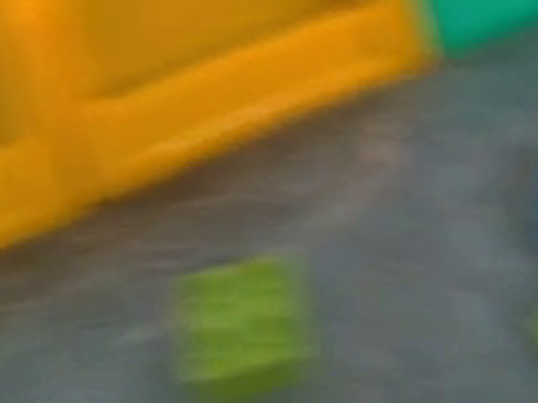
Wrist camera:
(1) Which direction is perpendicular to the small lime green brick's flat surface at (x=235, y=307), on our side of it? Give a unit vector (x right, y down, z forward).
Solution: x=-0.11, y=-0.46, z=-0.88
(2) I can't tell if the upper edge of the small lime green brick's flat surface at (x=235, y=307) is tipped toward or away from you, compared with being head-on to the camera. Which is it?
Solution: Away
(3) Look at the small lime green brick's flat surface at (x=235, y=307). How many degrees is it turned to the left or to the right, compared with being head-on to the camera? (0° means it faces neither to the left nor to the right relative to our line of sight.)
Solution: 9° left
